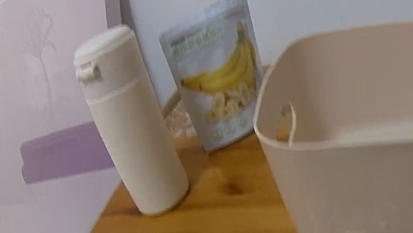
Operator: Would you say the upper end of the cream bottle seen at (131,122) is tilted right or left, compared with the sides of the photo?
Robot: Left.
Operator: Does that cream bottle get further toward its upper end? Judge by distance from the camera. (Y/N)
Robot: N
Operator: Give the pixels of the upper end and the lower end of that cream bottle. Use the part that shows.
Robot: (102,31) and (169,210)
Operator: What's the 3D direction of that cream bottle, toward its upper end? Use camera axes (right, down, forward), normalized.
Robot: [-0.28, -0.86, -0.43]
